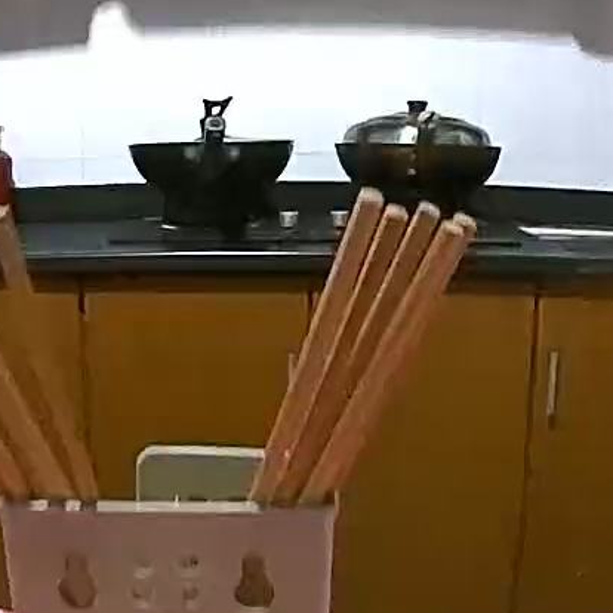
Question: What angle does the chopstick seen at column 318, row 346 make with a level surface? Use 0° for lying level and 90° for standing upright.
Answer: 64°

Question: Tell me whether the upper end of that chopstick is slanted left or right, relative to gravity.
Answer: Right

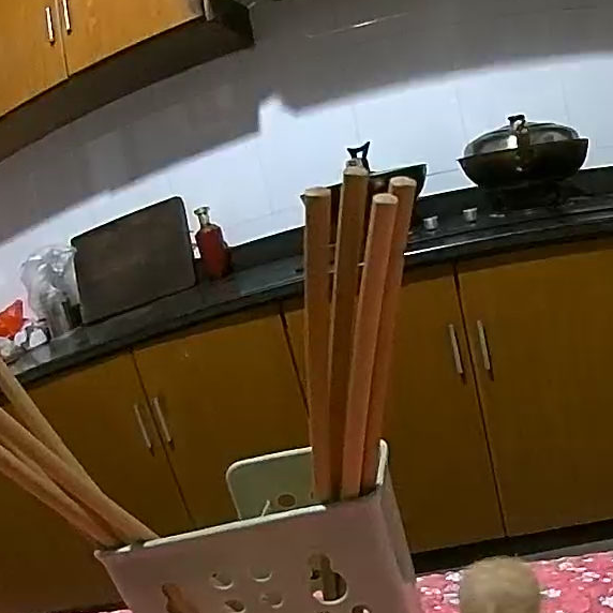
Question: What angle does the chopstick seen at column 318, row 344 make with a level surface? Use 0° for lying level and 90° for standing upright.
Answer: 62°

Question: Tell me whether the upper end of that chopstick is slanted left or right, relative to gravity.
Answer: Right

